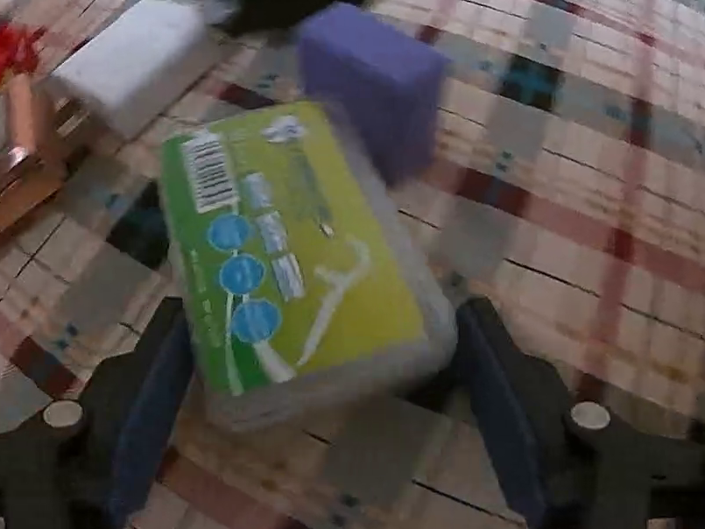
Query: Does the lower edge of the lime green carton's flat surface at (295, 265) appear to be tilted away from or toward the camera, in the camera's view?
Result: toward
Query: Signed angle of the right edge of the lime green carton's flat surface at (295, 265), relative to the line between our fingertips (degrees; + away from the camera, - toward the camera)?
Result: -5
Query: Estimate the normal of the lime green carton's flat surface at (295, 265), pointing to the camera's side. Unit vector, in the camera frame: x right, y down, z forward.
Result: [-0.04, -0.47, -0.88]
